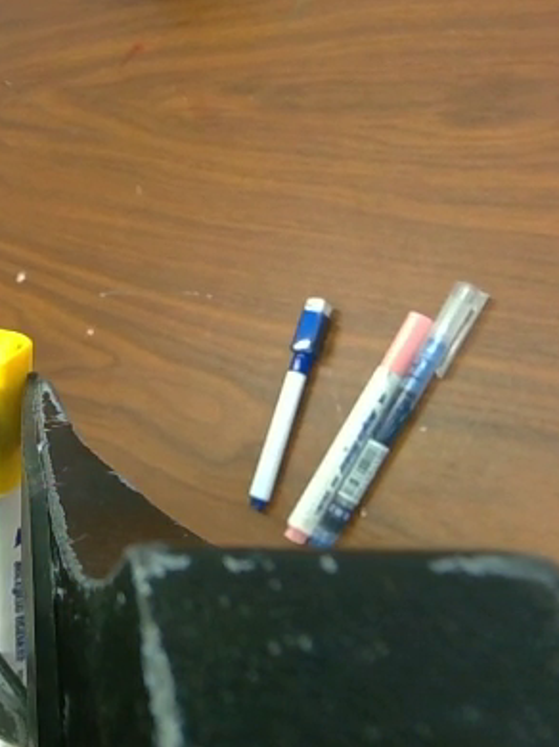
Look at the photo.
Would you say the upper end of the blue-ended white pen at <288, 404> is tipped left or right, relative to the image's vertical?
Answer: right
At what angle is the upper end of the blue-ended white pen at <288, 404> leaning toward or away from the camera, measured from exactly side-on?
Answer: 5 degrees away from the camera
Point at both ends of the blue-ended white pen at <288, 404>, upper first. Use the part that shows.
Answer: <320, 298> and <255, 509>
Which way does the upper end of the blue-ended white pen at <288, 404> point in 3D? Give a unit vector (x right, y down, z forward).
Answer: (0.29, -0.95, 0.12)
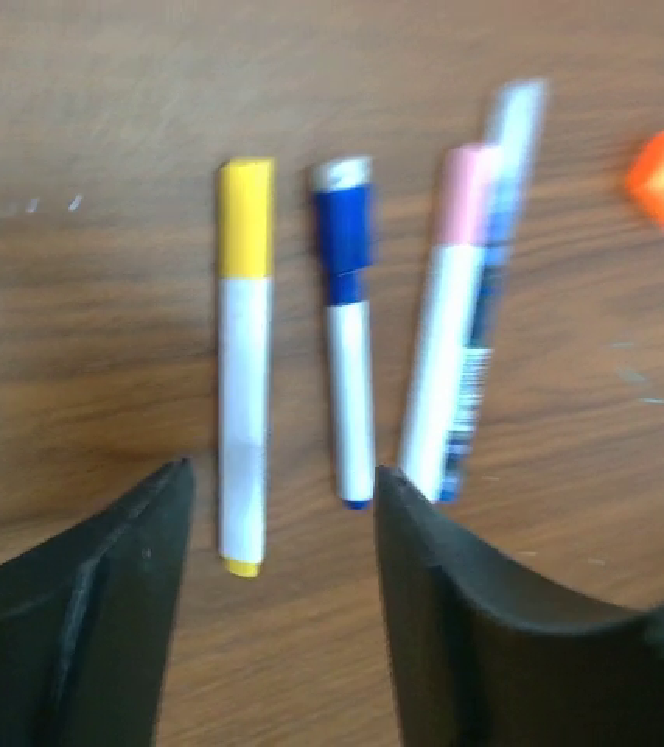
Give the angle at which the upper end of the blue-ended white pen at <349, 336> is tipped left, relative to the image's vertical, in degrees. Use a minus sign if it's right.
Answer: 2
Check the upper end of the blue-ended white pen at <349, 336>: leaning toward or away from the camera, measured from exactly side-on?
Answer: toward the camera
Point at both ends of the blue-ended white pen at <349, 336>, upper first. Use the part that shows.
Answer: <341, 157> and <356, 509>
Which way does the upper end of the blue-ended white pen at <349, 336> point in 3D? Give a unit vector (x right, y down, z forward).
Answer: (-0.05, -0.93, -0.37)
